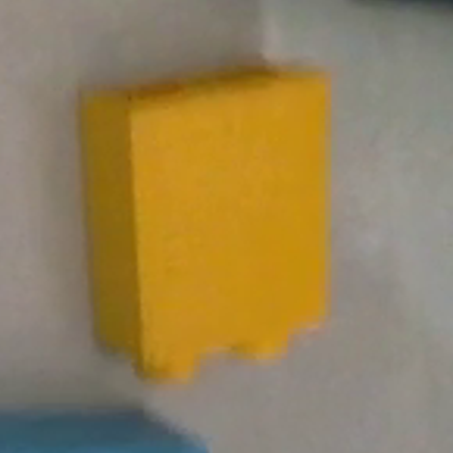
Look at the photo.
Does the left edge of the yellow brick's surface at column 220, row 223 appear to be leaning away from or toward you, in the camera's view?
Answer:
toward me
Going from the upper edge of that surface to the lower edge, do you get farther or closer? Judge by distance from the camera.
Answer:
farther
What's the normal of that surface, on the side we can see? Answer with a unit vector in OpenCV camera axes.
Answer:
x=0.52, y=0.21, z=-0.83
